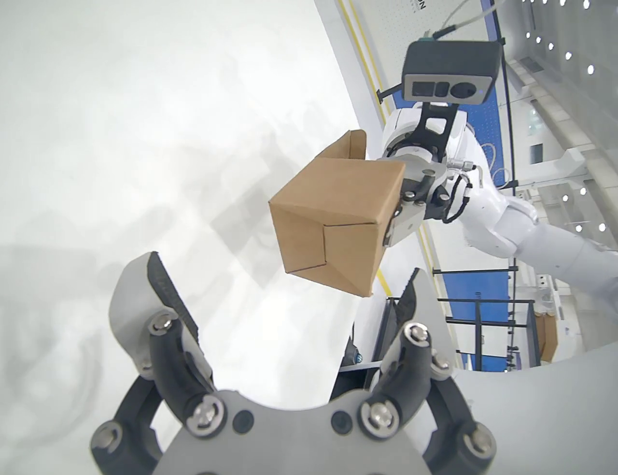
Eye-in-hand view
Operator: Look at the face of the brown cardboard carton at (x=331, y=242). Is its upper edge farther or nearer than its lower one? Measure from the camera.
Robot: nearer
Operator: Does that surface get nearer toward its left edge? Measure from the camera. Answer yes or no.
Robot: no
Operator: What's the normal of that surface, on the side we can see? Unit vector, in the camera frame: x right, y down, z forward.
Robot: (-0.44, 0.57, -0.69)
